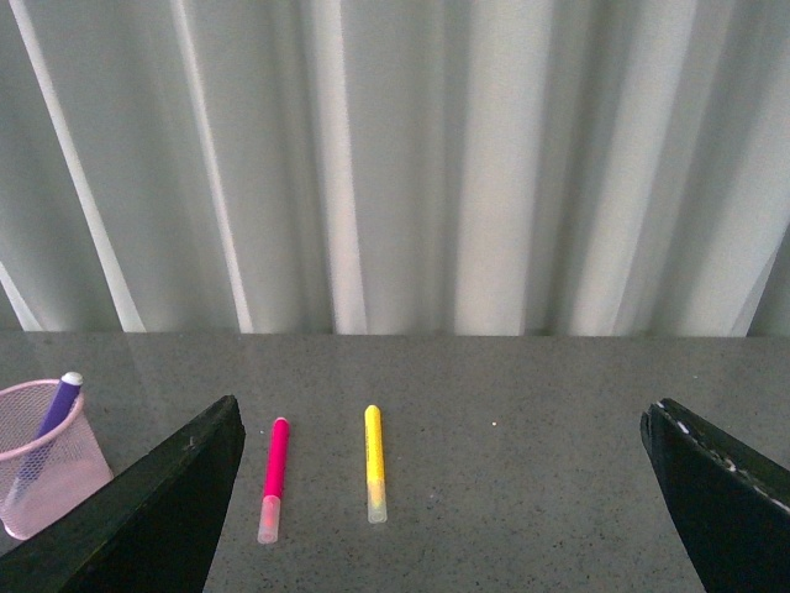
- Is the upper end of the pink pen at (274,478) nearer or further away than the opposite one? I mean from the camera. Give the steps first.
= Ends: upper (282,418); lower (266,543)
Axis, lower to upper (right, down, forward): x=-0.11, y=-0.48, z=0.87
Result: Further away.
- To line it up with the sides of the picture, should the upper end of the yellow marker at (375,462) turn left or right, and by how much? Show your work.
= Ends: upper (372,405); lower (378,522)
Result: Turn it right by 3°.
